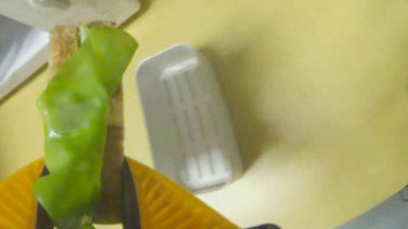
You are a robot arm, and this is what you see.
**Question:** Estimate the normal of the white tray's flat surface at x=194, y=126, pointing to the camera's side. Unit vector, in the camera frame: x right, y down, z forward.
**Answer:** [-0.23, -0.11, -0.97]

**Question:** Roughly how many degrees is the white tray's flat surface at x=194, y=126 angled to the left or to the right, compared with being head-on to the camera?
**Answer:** To the left by 15°

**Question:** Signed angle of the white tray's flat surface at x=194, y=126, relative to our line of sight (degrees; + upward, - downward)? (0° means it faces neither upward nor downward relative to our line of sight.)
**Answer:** 4

